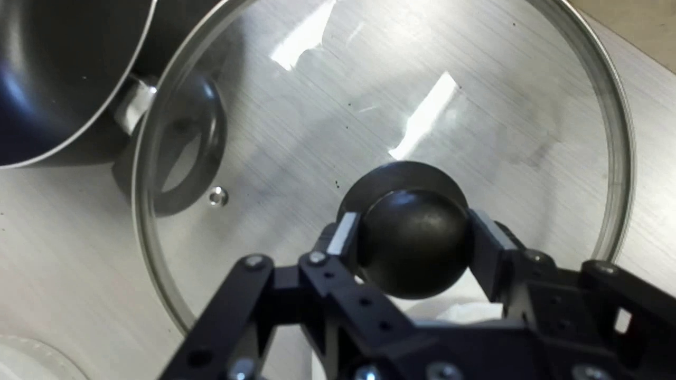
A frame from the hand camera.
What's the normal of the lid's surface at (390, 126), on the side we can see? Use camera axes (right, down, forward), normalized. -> x=-0.24, y=0.06, z=-0.97
